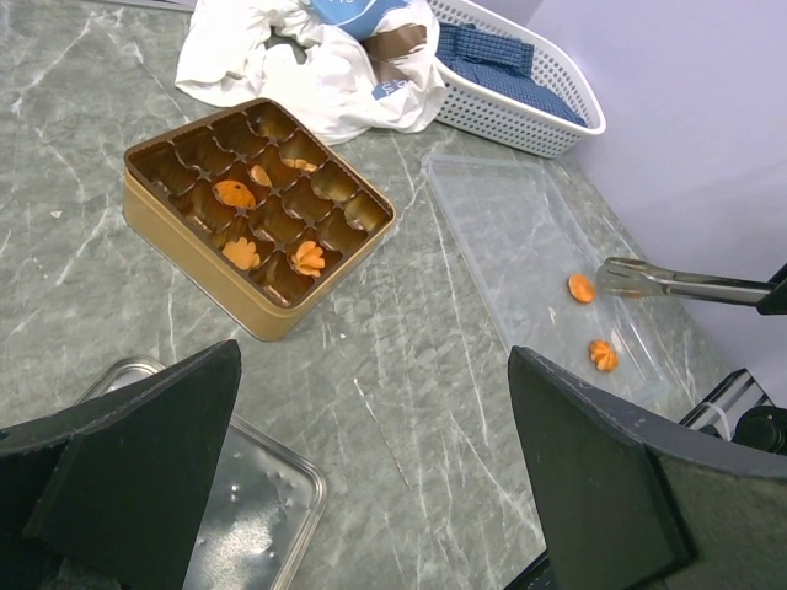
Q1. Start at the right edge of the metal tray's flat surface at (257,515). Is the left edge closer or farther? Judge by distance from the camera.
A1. Closer.

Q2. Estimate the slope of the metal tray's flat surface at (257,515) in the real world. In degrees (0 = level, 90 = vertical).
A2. 0 deg.

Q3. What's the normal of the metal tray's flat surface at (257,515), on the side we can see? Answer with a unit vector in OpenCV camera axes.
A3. [0.44, -0.49, -0.75]

